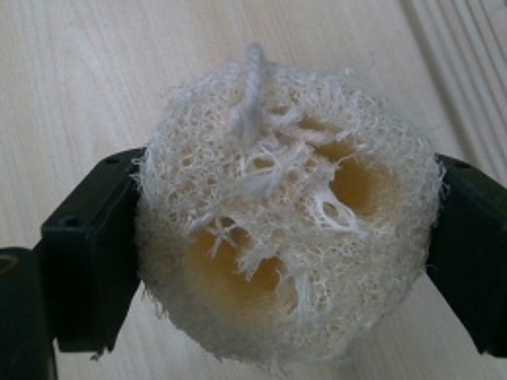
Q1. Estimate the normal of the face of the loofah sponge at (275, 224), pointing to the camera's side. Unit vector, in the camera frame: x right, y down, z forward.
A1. [0.04, 0.27, -0.96]

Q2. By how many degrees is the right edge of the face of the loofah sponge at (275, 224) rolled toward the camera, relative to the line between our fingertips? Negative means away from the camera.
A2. 0

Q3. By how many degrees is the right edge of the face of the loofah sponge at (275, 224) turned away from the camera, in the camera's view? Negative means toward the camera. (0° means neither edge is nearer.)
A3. 5

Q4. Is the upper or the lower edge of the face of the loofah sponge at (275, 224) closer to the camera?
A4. upper

